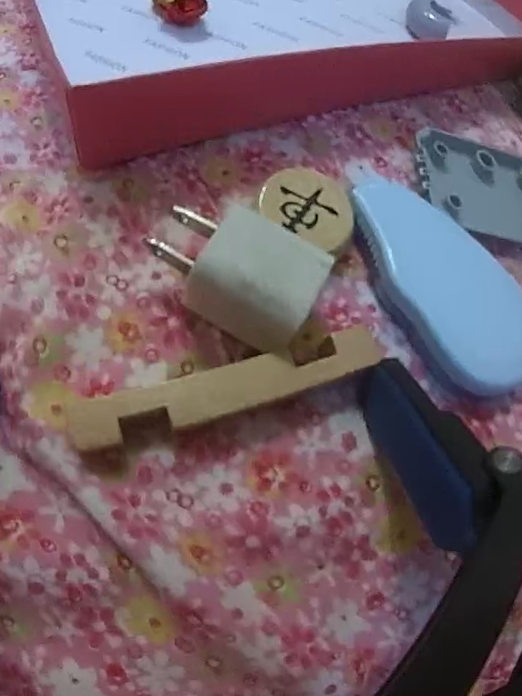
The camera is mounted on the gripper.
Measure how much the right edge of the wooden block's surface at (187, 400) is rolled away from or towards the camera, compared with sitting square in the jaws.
0°
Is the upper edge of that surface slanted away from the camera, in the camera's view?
yes
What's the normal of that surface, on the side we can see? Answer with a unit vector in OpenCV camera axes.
x=0.17, y=-0.28, z=-0.94
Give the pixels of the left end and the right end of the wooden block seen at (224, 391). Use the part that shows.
(65, 419) and (380, 349)
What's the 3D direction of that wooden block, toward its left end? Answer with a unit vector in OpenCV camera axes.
x=-0.95, y=0.21, z=-0.24
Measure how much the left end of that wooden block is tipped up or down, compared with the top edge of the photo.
down by 13°
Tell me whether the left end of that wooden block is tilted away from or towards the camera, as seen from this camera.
towards
